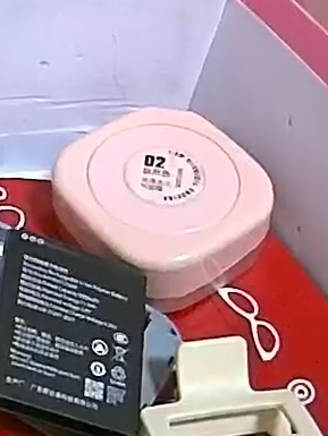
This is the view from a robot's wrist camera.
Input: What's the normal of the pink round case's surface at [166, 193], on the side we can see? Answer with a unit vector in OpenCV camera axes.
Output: [0.10, -0.63, -0.77]
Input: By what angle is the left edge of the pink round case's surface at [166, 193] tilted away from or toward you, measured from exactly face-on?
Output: 8 deg toward me
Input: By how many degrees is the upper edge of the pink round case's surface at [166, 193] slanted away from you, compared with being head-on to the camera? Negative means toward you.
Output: 41
